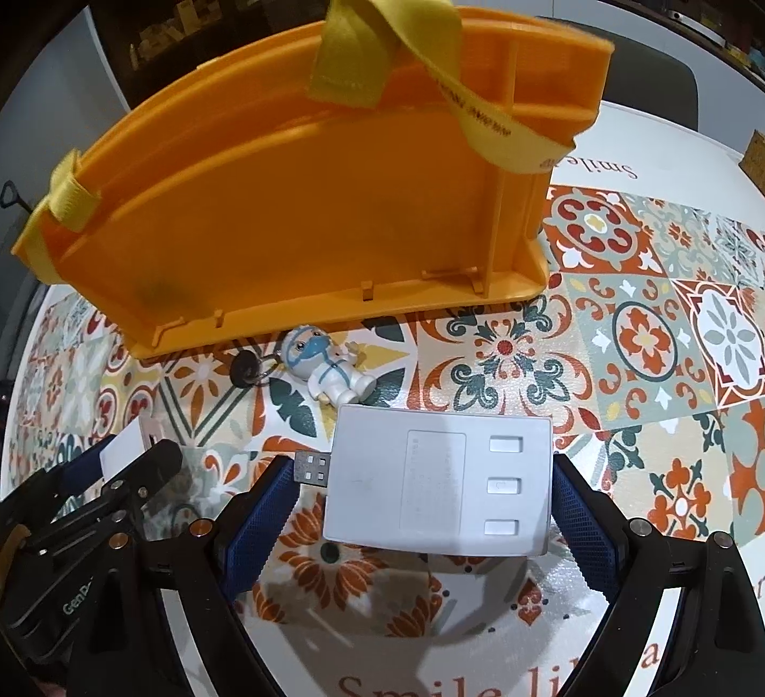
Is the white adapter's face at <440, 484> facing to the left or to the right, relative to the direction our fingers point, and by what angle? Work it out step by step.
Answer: Normal (right, down, forward): (-0.15, -0.39, -0.91)
Fingers: (0.11, -0.20, 0.97)
Result: to the left by 3°
